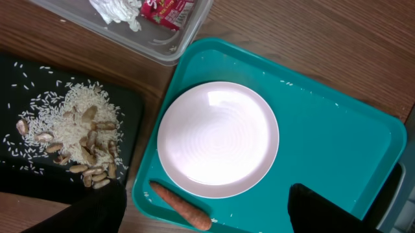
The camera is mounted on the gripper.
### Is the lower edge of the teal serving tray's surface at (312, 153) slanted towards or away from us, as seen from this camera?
Away from us.

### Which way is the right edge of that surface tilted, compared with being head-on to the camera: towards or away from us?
Away from us.

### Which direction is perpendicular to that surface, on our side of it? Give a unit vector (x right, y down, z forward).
[0.11, 0.20, -0.97]

